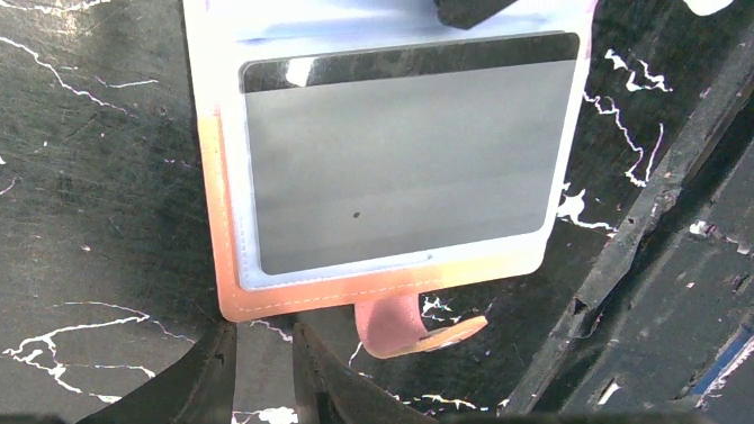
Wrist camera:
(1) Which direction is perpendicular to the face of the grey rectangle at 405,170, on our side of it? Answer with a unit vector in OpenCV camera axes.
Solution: [0.38, 0.33, -0.86]
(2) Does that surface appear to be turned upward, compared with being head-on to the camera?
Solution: no
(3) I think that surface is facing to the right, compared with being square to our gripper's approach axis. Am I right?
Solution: yes
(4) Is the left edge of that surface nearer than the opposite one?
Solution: yes
